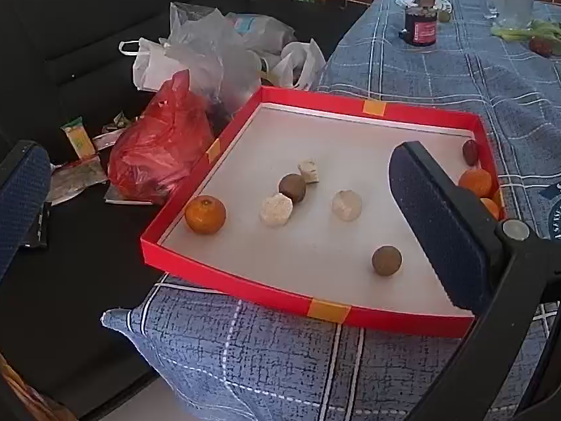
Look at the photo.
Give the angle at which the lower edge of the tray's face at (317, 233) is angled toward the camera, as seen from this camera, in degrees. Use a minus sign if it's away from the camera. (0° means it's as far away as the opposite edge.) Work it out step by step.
Normal (right, down, forward): x=0.08, y=-0.70, z=-0.71
Result: 42
